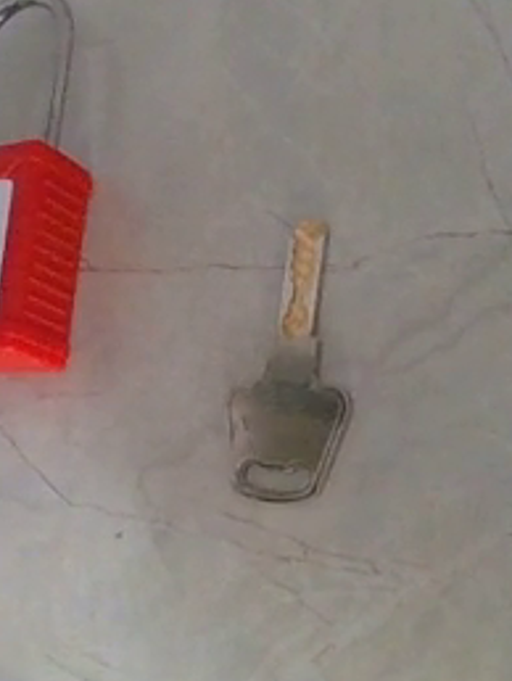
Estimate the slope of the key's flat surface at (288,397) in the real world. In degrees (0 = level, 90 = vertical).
1°.
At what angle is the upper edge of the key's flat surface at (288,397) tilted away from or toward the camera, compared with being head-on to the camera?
Away from the camera by 13°.
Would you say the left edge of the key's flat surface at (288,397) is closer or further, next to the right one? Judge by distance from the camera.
Further.
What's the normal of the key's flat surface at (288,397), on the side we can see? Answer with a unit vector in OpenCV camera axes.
(-0.45, -0.25, -0.86)
